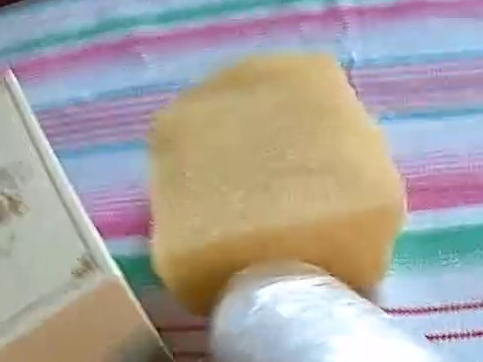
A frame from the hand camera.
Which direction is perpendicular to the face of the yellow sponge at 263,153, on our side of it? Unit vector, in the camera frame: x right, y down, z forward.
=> (-0.25, -0.70, -0.67)
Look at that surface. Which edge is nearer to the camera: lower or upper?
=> lower
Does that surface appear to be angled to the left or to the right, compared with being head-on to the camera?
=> left
